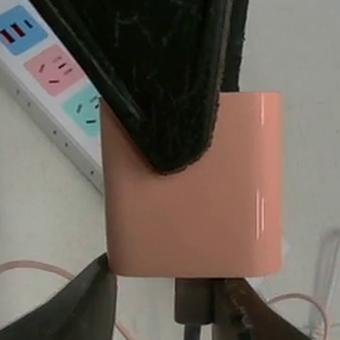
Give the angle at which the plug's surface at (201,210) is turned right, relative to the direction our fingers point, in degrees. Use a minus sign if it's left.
0
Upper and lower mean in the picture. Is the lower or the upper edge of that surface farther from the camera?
Lower
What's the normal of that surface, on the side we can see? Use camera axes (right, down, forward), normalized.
x=-0.04, y=0.08, z=-1.00
